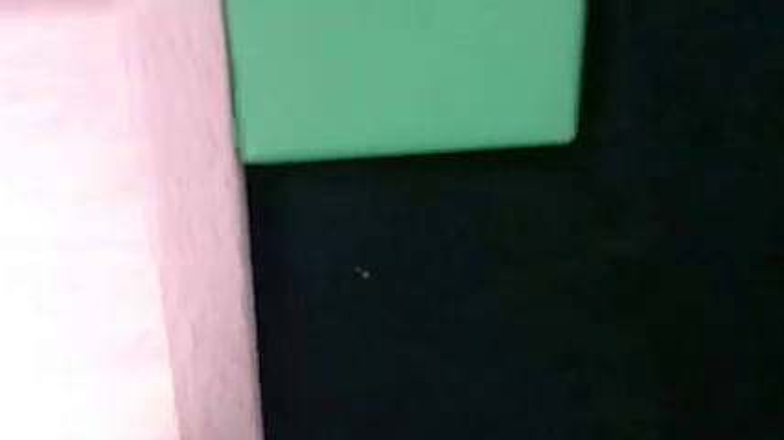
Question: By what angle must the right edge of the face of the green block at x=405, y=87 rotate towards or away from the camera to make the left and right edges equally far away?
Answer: turn it towards the camera by 3°

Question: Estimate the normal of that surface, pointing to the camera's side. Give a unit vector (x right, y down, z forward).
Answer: [0.03, 0.22, -0.98]

